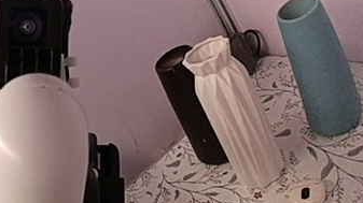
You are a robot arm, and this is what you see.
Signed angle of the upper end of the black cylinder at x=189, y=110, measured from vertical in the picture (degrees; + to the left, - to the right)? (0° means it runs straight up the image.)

24

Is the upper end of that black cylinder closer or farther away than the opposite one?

Closer.

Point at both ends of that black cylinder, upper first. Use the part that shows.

x=162, y=53 and x=214, y=167

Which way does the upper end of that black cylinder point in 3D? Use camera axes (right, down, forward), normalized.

[-0.39, -0.80, -0.46]

